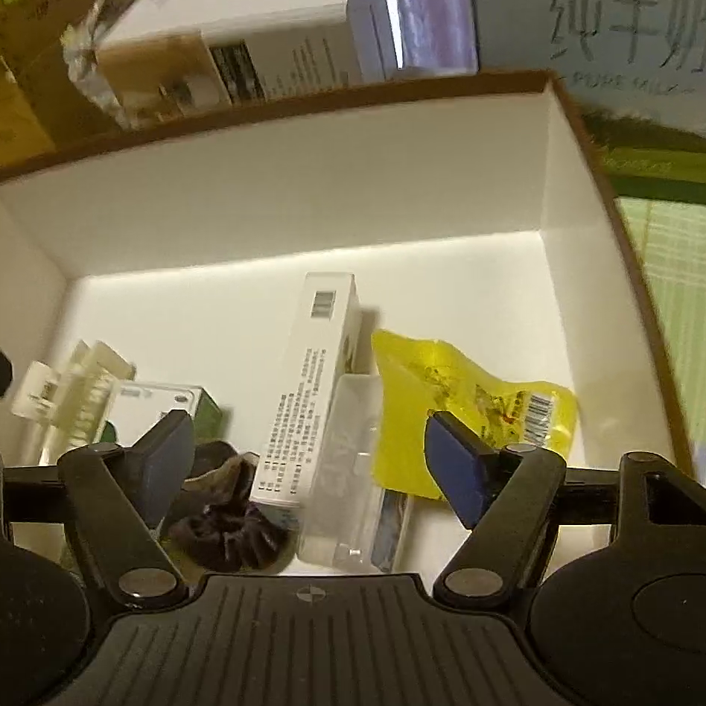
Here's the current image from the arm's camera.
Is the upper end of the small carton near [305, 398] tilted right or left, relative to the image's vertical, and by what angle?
16 degrees right.
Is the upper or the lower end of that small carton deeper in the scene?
Upper.
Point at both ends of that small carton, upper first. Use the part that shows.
[339, 271] and [269, 523]
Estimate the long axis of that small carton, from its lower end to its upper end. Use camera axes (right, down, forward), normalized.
(0.19, -0.82, 0.54)
